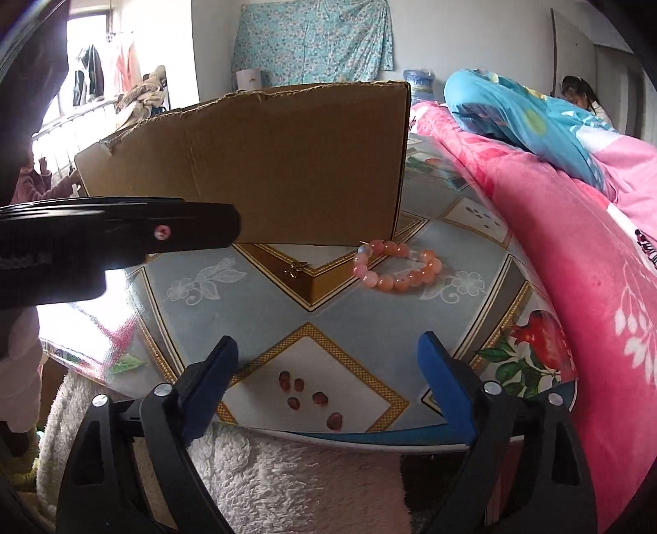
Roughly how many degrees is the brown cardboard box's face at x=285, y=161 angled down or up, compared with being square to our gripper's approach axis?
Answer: 30° down
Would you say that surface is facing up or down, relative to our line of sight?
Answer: down
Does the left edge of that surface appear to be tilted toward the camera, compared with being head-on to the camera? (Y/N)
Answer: N
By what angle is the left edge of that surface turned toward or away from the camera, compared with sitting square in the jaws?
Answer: 5° away
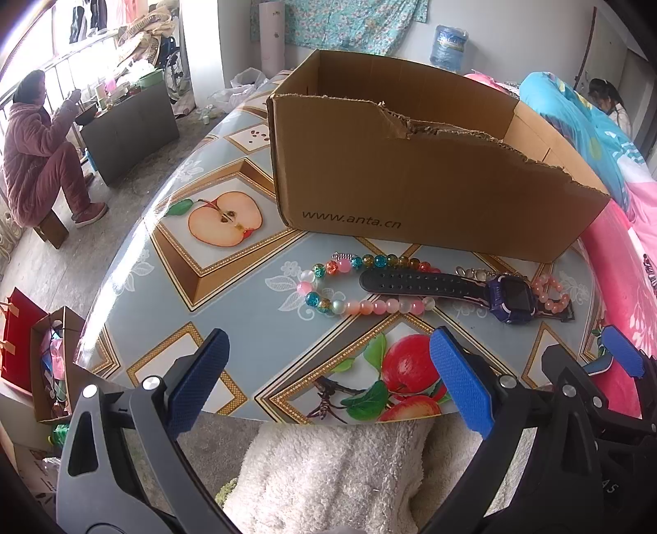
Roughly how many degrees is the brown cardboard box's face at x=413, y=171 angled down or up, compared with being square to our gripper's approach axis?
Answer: 43° down
